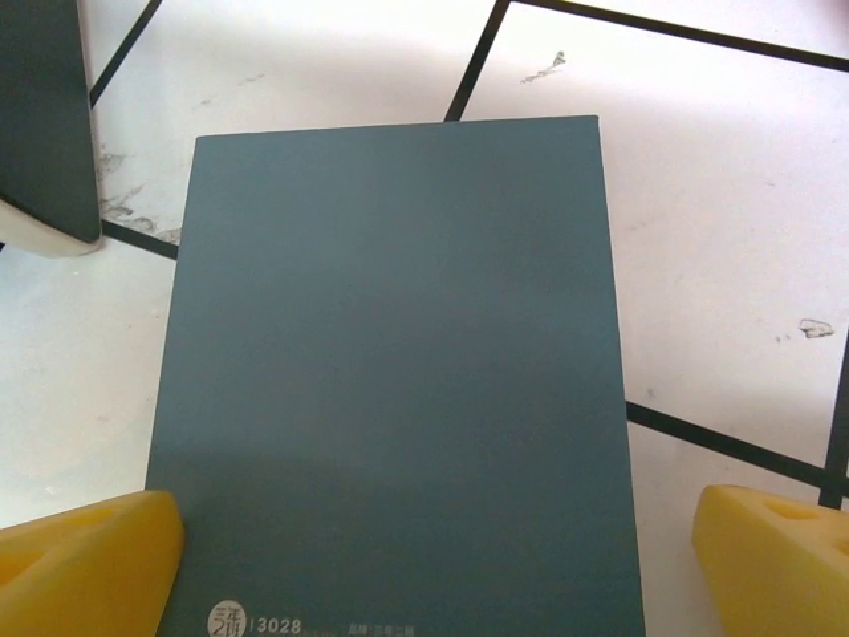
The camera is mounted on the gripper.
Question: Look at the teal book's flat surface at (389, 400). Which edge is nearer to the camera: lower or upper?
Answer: Lower.

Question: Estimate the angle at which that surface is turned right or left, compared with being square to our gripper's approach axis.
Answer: Left by 5 degrees.

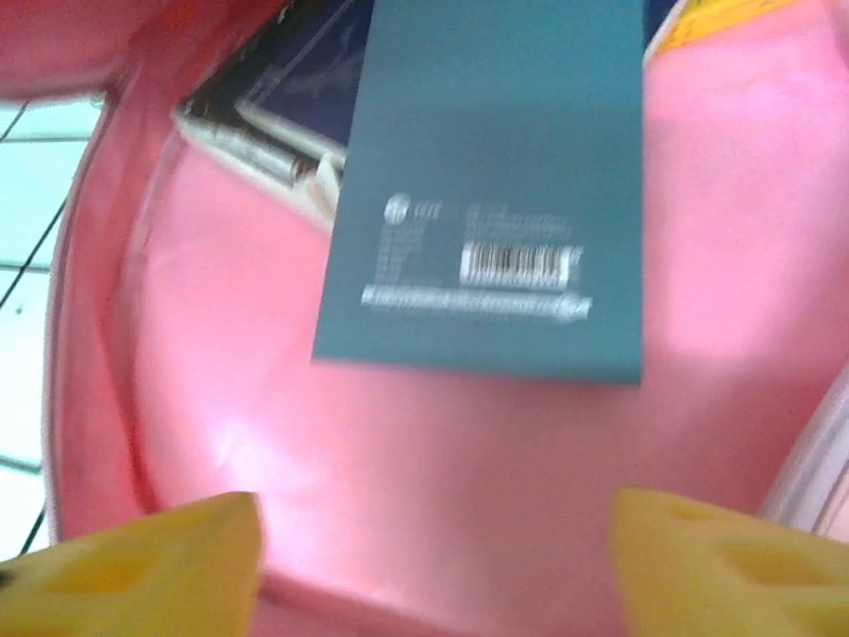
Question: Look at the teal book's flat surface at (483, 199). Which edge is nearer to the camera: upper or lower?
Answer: Lower.

